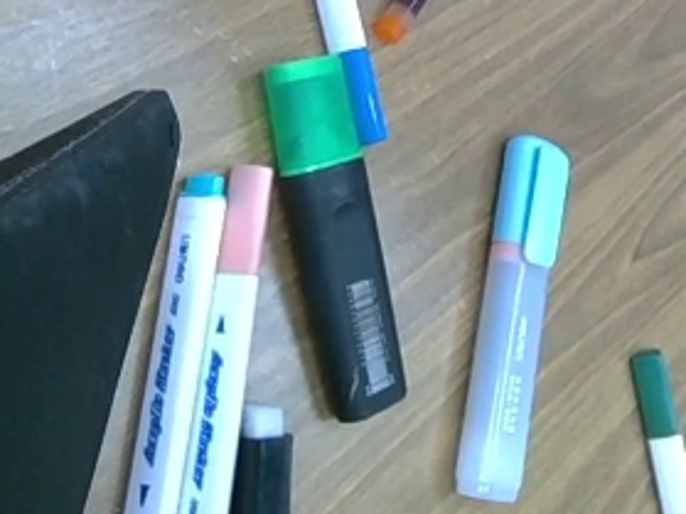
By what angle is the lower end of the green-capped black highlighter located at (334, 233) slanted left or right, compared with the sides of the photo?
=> 12° right
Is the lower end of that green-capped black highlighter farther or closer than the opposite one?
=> farther
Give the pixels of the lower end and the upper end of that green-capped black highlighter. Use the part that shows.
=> (372, 416) and (298, 61)
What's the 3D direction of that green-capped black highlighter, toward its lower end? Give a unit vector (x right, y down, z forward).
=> [0.22, 0.96, 0.16]
